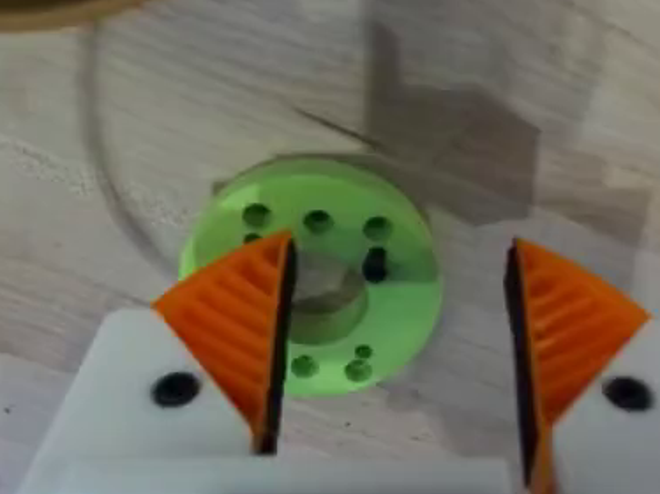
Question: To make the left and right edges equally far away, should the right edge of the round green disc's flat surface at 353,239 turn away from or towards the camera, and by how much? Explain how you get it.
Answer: Normal (right, down, forward): [-0.05, 0.47, -0.88]
Result: turn it away from the camera by 1°

